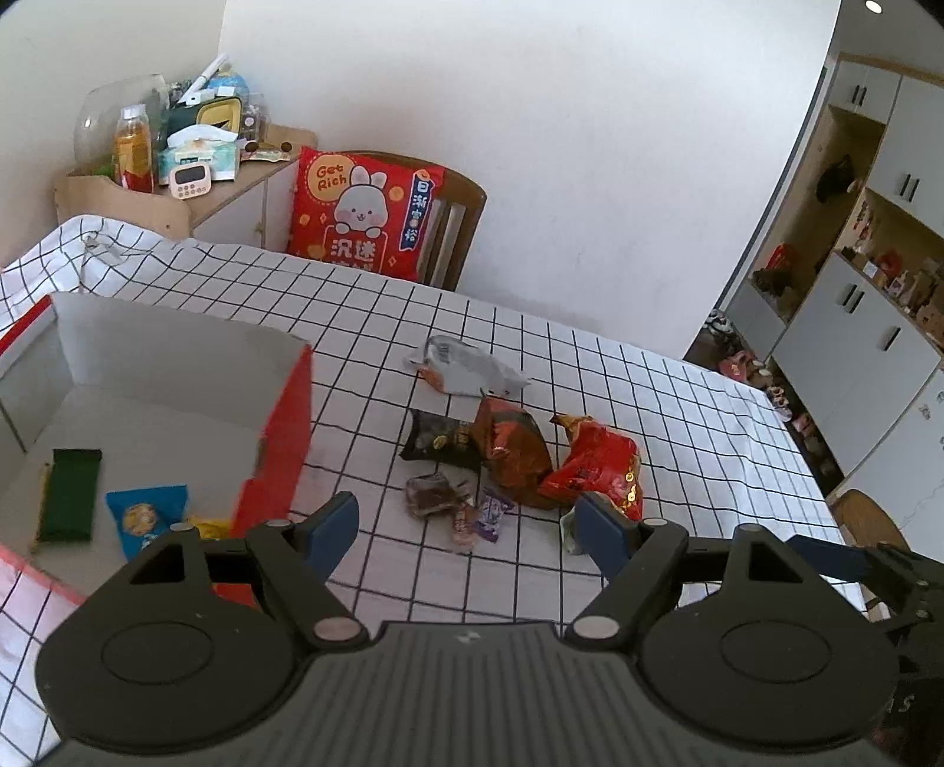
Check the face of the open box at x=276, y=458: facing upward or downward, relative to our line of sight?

down

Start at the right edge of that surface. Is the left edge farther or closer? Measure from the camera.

closer

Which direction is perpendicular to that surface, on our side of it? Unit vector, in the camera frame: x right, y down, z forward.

[0.97, 0.17, 0.15]

